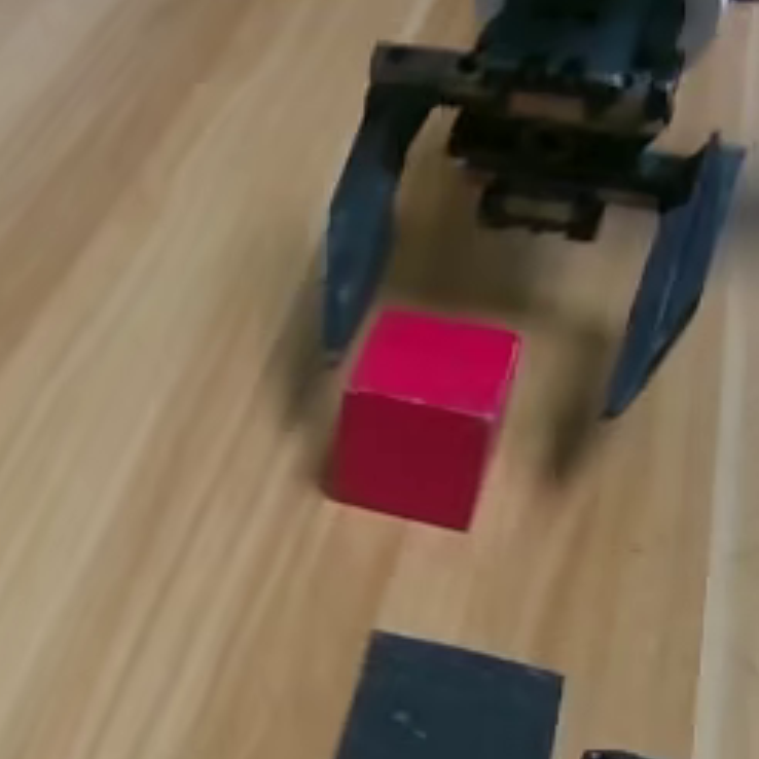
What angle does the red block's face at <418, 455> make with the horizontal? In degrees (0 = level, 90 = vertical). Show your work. Normal (right, down, forward): [-0.25, 0.52, -0.81]
Up: [0.08, -0.82, -0.57]
Result: 89 degrees.
